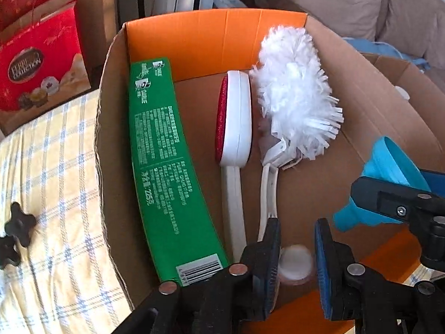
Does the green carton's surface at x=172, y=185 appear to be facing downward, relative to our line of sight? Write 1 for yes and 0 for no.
0
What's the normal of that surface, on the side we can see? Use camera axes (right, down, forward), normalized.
[0.05, -0.51, -0.86]
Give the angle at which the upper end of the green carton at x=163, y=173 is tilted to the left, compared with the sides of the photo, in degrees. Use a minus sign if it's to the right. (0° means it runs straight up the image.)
12
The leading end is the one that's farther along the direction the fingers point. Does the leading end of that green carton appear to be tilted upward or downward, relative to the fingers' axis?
up
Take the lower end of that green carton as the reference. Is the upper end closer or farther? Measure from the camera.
farther
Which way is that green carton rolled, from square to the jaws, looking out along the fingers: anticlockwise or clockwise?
anticlockwise
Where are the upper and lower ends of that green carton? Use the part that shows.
x=149, y=60 and x=198, y=281
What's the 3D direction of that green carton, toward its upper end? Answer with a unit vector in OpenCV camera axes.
[-0.32, -0.82, 0.47]
